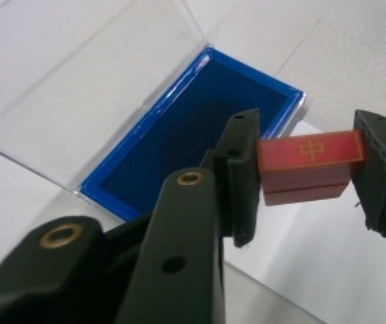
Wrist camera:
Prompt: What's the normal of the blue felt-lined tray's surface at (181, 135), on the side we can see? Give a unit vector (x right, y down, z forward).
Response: [-0.22, -0.40, -0.89]

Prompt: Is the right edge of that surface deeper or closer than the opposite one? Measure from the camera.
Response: closer

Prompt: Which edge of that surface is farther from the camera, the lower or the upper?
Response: the upper edge

